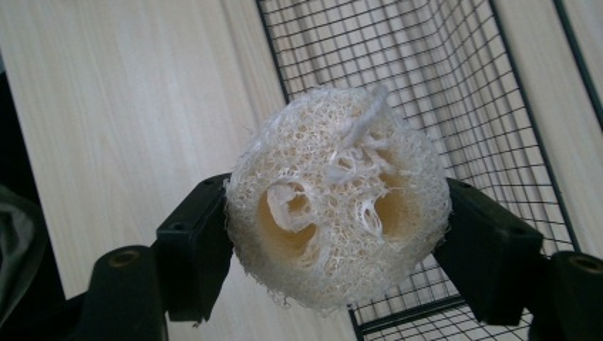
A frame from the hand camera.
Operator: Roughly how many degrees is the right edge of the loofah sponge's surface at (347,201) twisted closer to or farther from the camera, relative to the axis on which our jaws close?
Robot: Farther by 1°
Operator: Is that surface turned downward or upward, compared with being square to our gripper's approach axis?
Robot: Up
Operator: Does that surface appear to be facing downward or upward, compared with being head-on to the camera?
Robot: Down
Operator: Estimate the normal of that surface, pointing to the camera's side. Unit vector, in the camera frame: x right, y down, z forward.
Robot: x=0.03, y=0.17, z=-0.99
